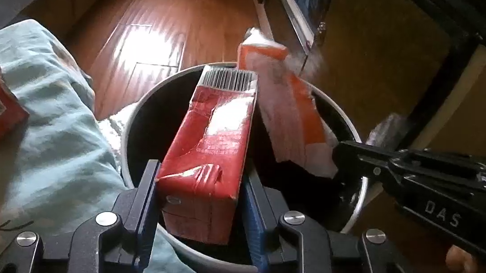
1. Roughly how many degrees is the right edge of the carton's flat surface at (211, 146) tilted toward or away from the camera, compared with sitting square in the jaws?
toward by 3°
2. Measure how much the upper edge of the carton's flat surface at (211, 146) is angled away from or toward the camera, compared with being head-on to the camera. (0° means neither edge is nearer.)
away by 43°
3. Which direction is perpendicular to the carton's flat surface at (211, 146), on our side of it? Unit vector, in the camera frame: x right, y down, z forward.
[0.06, -0.70, -0.71]
